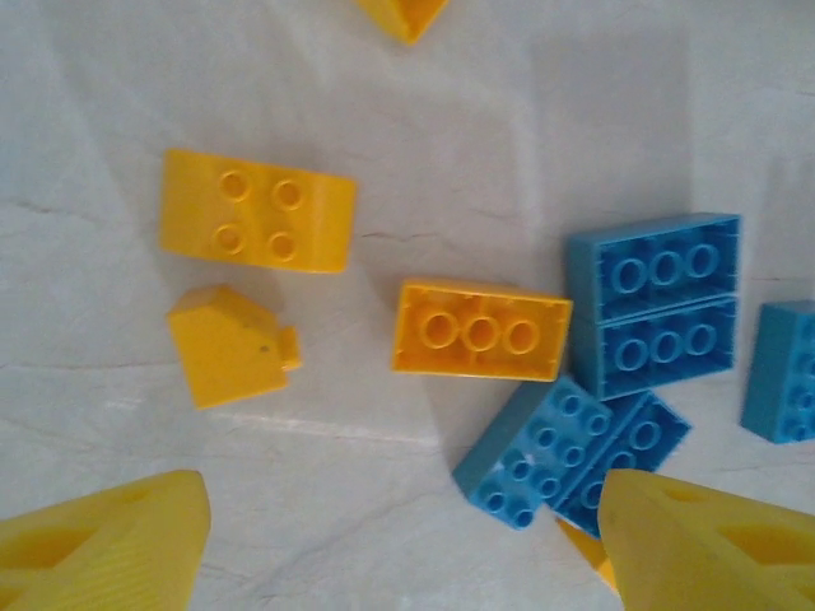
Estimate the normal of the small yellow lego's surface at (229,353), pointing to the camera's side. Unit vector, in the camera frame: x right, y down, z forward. [0.25, 0.24, -0.94]
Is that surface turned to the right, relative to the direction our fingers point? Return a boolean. True
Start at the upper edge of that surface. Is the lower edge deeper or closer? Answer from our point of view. Deeper.
